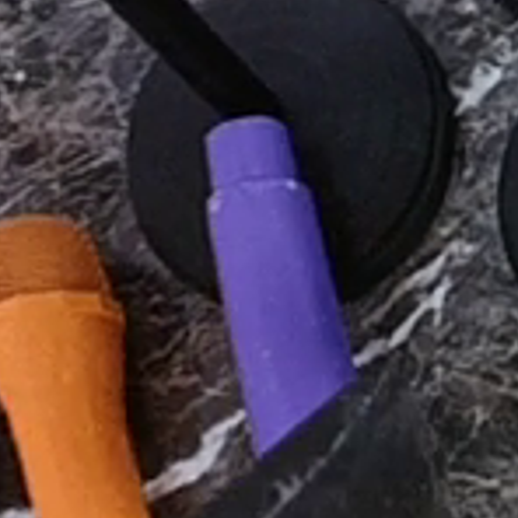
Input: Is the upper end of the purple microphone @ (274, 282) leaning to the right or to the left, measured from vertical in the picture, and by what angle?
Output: Left by 13°.
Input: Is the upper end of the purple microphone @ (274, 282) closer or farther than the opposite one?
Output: Farther.
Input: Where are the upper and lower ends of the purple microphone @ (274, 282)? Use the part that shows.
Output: (241, 118) and (315, 444)
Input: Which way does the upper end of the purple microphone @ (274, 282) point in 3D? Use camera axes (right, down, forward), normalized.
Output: (-0.18, -0.94, 0.29)
